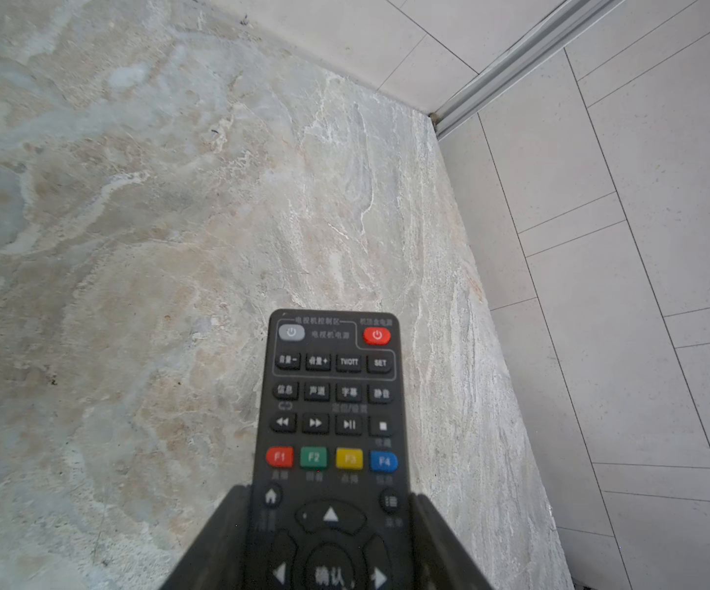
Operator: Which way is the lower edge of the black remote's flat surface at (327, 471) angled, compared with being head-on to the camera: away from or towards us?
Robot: towards
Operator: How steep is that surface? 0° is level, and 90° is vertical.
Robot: 37°
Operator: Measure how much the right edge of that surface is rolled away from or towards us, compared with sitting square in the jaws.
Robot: away by 4°
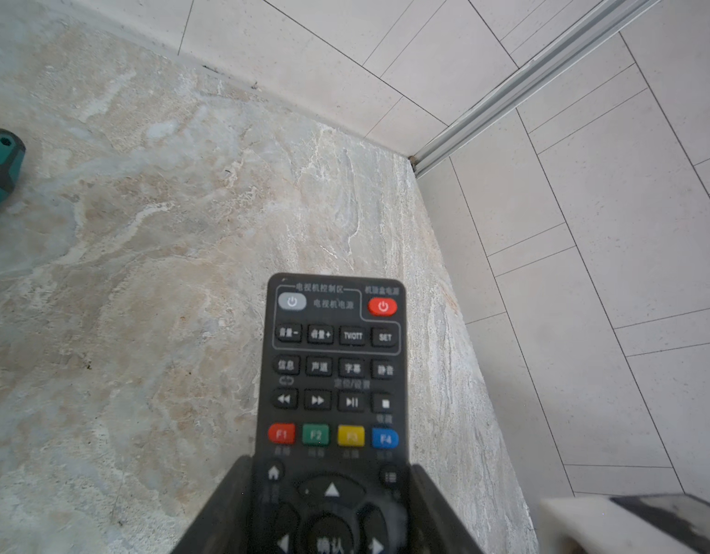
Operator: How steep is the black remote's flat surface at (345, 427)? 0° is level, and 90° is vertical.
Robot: 36°
